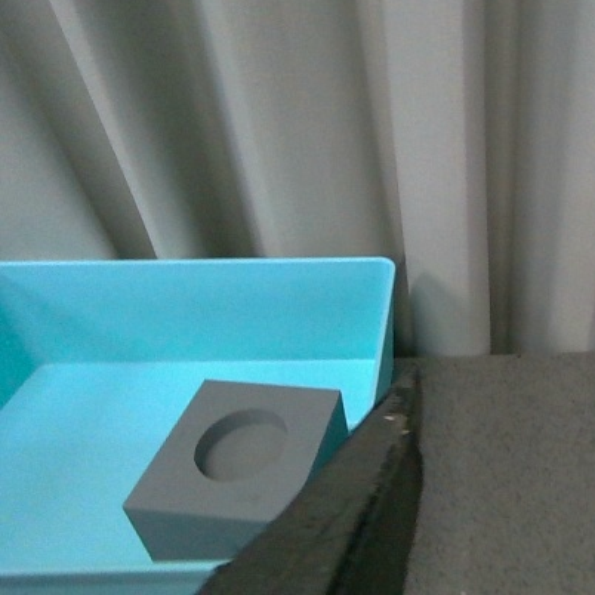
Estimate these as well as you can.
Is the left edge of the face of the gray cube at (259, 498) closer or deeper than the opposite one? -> Deeper
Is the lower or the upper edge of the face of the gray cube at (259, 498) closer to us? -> Lower
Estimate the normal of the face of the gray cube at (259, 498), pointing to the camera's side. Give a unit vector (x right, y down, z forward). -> [-0.17, -0.80, -0.57]
